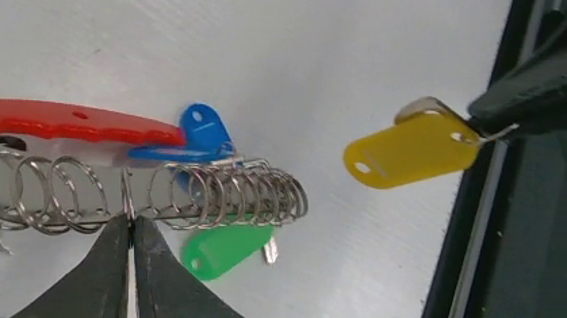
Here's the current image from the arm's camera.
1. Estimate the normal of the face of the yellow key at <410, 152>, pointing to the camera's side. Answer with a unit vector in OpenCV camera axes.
(-0.49, 0.56, -0.66)
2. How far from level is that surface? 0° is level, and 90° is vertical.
81°.
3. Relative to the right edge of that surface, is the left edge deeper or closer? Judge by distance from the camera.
Deeper.
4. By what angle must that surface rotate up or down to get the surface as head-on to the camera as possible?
Turn it up by 36°.
